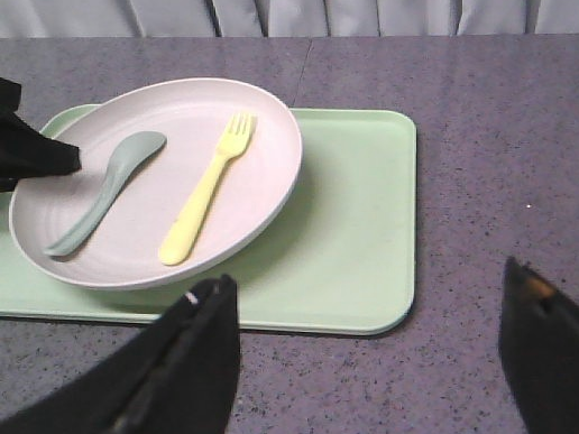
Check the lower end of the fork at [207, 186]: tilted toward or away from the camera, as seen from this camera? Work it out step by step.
Ends: lower [166, 264]; upper [246, 111]
Axis, upper to lower (right, down, forward): x=-0.25, y=0.73, z=-0.64
Result: Toward
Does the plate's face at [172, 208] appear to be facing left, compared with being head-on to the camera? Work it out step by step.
Normal (right, down, forward): x=-0.08, y=-0.71, z=-0.70
Result: Yes
